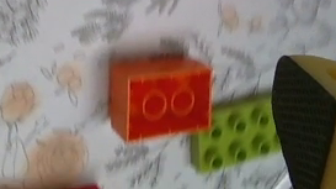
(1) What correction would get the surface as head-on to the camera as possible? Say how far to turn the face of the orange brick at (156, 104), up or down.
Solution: Turn it up by 19 deg
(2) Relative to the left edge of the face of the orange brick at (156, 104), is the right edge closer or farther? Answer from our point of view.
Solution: Farther
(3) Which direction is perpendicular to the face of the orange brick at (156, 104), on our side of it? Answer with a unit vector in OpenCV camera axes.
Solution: x=0.45, y=0.28, z=-0.85
